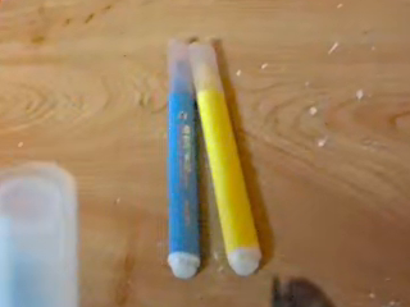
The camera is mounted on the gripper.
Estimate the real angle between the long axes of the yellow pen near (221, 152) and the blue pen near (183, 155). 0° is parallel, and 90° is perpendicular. 10 degrees
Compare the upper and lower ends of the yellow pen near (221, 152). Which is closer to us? lower
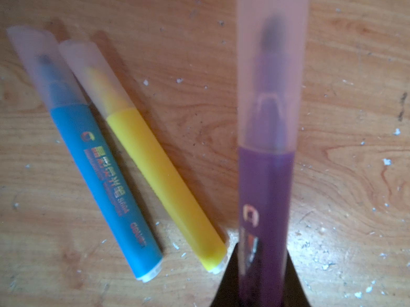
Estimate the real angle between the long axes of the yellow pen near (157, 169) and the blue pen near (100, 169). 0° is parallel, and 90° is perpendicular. 10 degrees
